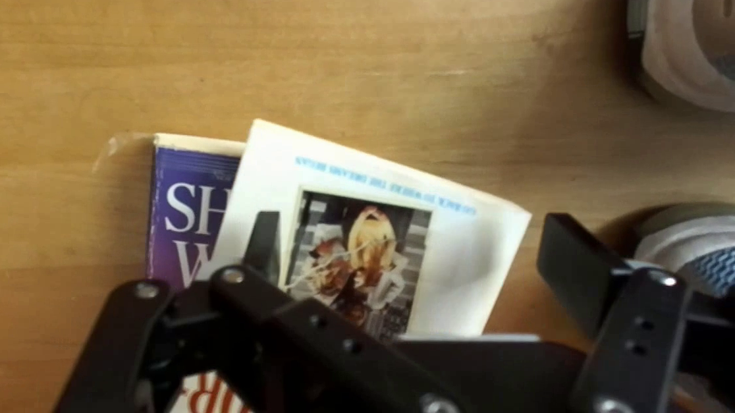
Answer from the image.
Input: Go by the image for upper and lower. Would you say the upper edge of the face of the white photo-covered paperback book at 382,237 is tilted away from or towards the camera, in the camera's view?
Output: Towards
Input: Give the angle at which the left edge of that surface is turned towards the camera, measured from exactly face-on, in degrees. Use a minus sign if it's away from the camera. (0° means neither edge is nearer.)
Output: 9
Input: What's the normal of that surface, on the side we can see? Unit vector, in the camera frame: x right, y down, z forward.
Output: (0.13, 0.25, -0.96)
